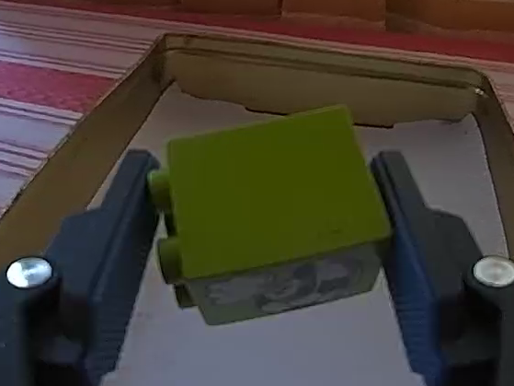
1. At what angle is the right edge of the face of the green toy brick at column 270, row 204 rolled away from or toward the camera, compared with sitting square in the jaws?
3° toward
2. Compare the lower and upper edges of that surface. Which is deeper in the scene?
upper
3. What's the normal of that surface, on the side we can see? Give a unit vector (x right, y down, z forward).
(-0.05, -0.46, -0.89)
